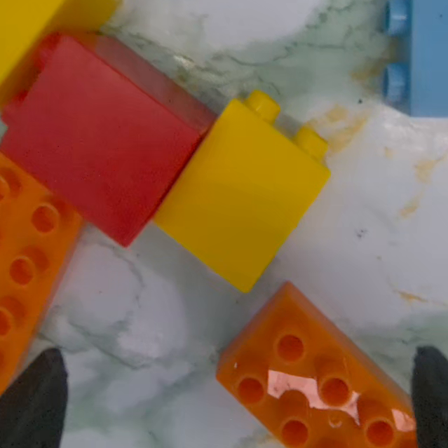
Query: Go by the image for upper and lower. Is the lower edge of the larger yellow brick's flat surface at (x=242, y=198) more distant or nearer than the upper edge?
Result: More distant
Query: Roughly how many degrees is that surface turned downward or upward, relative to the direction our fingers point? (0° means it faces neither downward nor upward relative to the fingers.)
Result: 20 degrees up
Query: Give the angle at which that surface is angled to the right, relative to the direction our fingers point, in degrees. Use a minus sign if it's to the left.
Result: -5
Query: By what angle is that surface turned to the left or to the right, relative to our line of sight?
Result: 3 degrees left
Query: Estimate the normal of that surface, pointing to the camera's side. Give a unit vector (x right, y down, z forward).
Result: (-0.09, 0.34, -0.94)
